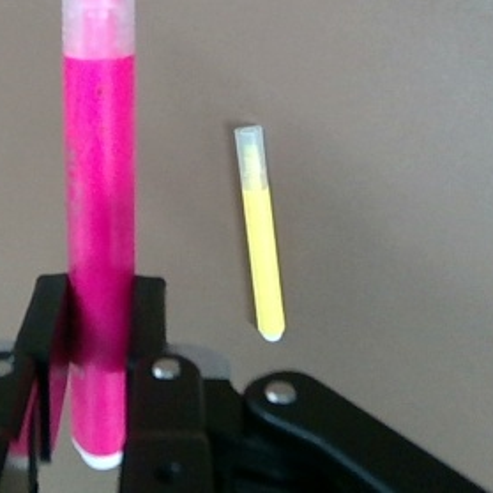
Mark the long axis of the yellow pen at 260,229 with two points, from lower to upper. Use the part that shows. 273,340 and 247,126
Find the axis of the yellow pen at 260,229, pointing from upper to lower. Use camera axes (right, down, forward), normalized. x=0.10, y=0.88, z=0.46
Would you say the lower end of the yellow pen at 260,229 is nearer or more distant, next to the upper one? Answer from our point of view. more distant
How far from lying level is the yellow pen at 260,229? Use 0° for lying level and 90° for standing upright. 0 degrees
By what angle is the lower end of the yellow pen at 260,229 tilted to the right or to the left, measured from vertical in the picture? 7 degrees to the right
